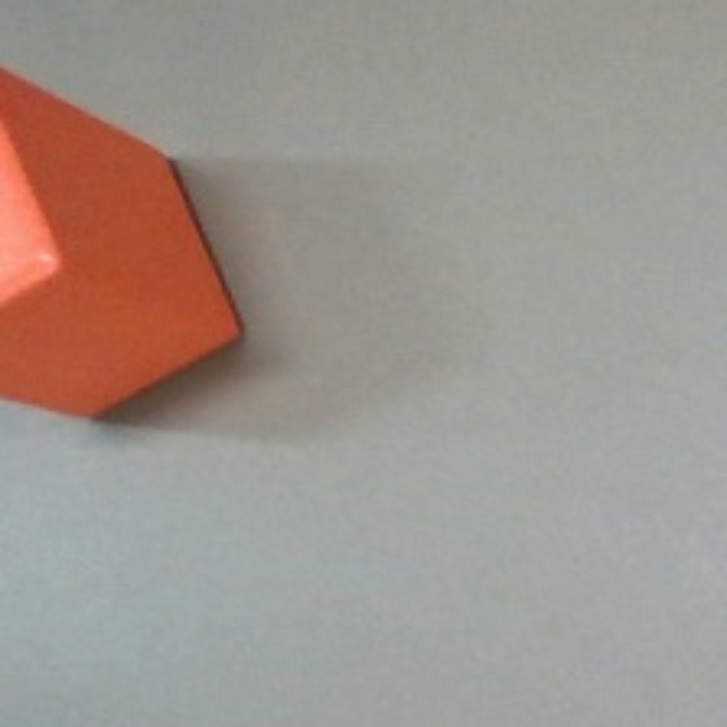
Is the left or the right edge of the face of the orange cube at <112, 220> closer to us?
left
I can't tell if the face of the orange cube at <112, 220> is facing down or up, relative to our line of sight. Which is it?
up
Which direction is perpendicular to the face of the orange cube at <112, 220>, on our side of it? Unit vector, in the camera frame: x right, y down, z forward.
[0.77, -0.42, -0.47]
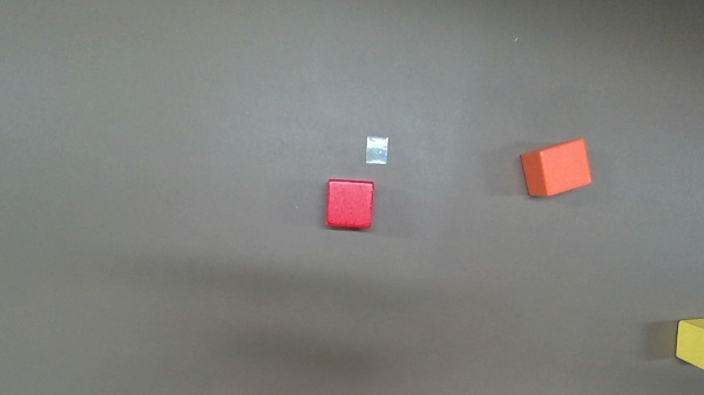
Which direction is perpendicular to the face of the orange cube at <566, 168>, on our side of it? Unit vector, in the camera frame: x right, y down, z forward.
[0.04, 0.04, -1.00]
